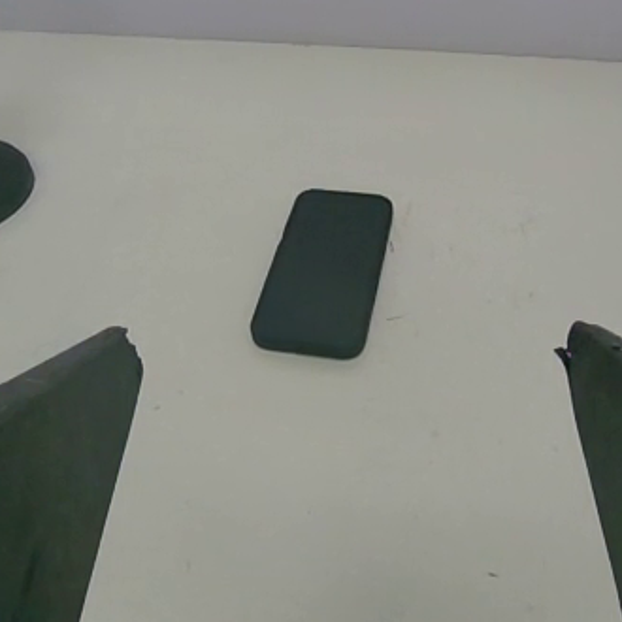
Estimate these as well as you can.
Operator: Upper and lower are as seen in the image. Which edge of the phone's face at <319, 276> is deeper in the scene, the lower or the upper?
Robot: Upper.
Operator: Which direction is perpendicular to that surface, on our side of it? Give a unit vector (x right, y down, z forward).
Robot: (-0.07, -0.65, -0.76)
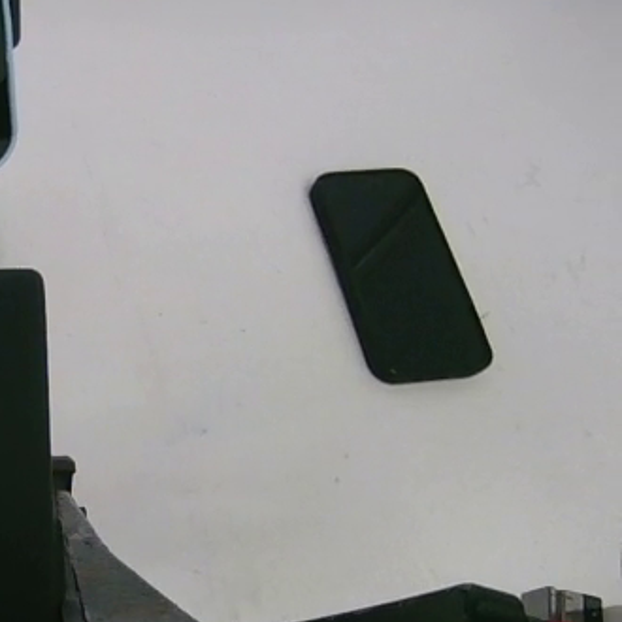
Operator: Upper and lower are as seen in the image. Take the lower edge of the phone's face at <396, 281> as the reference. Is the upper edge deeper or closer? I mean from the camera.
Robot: Deeper.
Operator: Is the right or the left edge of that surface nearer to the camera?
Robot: Left.
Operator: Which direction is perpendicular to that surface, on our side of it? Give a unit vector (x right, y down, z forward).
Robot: (0.39, -0.49, -0.78)
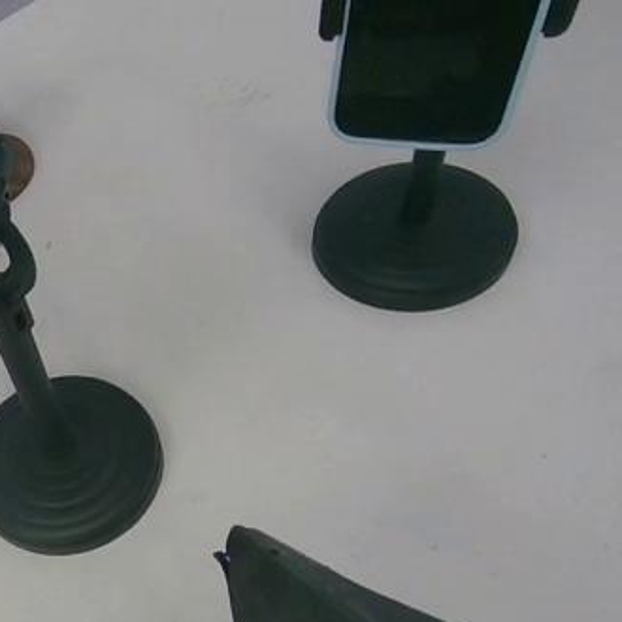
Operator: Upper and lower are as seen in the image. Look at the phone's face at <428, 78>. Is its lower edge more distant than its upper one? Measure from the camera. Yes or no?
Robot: Yes.
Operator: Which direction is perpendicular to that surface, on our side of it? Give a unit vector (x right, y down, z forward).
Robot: (-0.22, 0.61, -0.76)
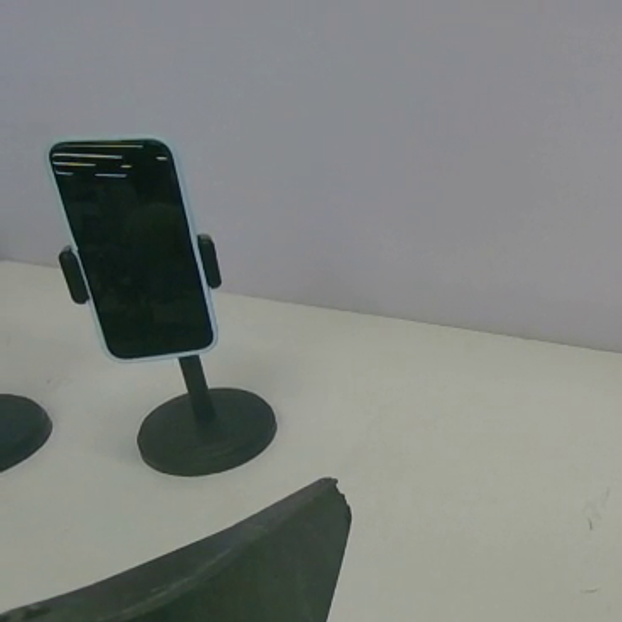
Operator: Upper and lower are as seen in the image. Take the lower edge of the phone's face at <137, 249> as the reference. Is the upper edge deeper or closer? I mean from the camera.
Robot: Closer.
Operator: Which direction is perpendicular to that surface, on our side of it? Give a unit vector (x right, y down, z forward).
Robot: (0.09, 0.26, -0.96)
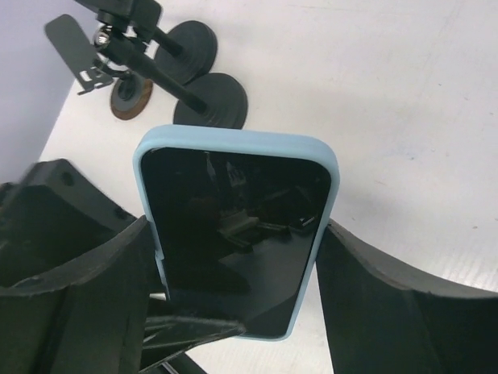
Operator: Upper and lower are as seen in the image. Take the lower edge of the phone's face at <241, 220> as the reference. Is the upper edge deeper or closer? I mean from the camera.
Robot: Closer.
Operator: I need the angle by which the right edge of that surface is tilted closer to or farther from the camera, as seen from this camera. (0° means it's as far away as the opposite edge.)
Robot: Closer by 5°.
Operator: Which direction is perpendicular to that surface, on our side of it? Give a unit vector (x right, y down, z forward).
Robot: (-0.05, 0.62, -0.78)
